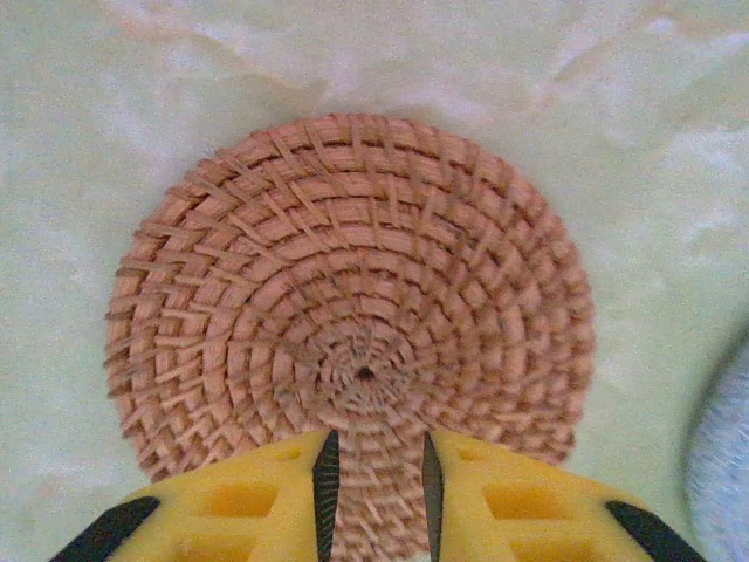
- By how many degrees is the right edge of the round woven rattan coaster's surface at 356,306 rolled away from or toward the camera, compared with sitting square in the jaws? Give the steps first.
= Normal (right, down, forward): (0.04, 0.28, -0.96)
Line between the fingertips: (1.00, 0.01, -0.02)
Result: 3 degrees away from the camera
